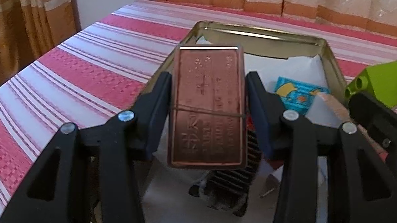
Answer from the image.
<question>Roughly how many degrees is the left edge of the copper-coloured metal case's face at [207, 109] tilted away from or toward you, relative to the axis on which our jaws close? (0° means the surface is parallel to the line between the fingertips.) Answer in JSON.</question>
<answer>{"direction": "away", "degrees": 2}</answer>
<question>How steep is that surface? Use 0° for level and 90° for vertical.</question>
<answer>32 deg</answer>
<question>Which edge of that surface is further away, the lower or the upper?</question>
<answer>Upper</answer>
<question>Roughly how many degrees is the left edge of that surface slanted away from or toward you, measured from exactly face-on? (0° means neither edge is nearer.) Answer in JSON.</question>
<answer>{"direction": "away", "degrees": 1}</answer>
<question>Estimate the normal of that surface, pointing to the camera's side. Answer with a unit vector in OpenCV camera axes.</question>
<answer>[-0.06, -0.15, -0.99]</answer>
